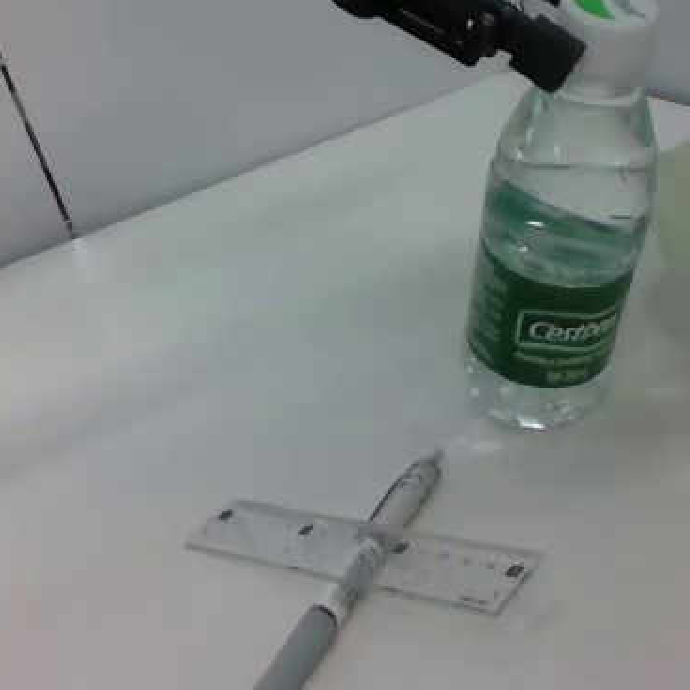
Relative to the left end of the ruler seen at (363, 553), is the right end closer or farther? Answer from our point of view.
Closer.
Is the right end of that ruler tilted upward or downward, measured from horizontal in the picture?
Down.
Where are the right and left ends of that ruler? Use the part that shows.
(536, 591) and (193, 517)
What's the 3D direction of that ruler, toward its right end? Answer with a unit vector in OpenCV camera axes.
(0.74, 0.04, -0.67)
